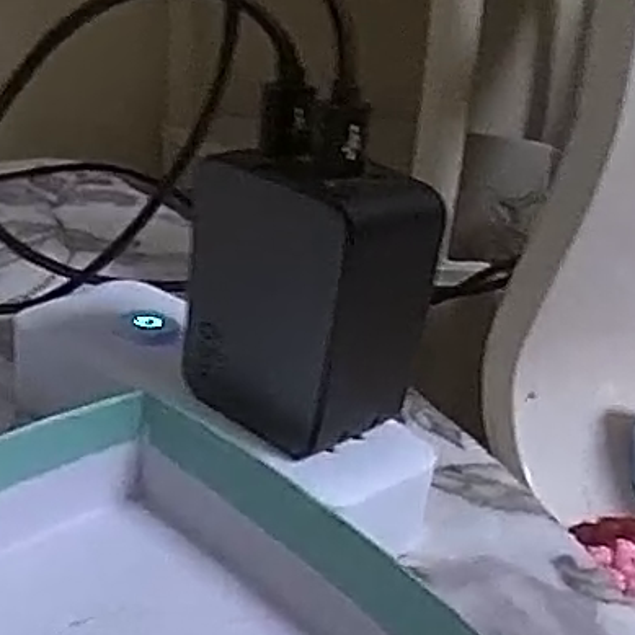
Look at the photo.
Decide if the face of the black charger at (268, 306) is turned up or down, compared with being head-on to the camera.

Down

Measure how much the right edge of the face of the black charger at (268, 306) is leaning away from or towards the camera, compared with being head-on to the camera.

Towards the camera by 40°

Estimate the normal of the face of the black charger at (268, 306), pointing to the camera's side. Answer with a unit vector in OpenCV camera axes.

(-0.59, 0.26, -0.76)

